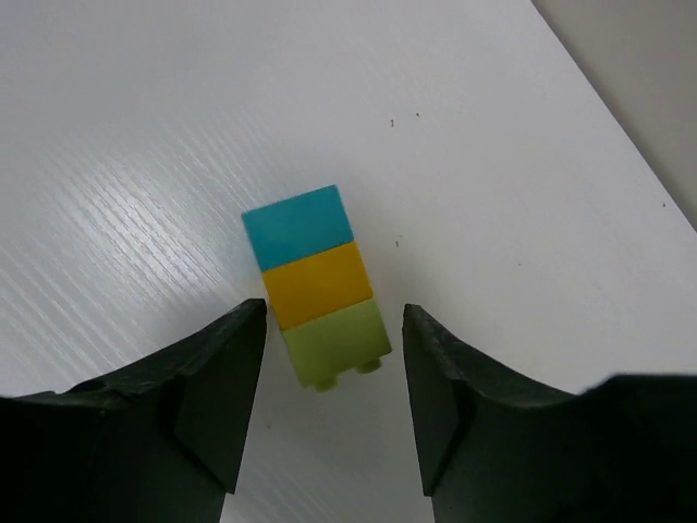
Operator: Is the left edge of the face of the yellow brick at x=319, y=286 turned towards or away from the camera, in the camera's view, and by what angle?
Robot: towards the camera by 7 degrees
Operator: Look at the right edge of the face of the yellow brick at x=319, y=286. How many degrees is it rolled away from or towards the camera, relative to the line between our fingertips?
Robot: away from the camera by 11 degrees
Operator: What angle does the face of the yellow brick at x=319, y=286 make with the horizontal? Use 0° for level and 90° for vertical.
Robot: 2 degrees
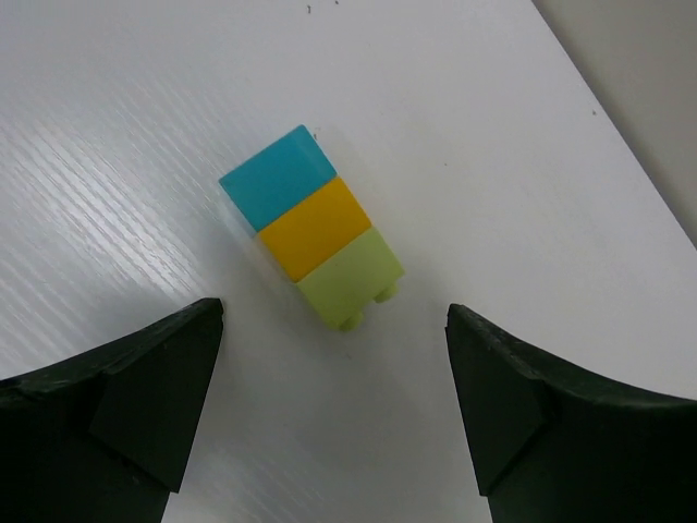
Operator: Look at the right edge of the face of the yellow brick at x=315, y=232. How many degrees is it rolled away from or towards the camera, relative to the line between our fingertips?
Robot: away from the camera by 17 degrees
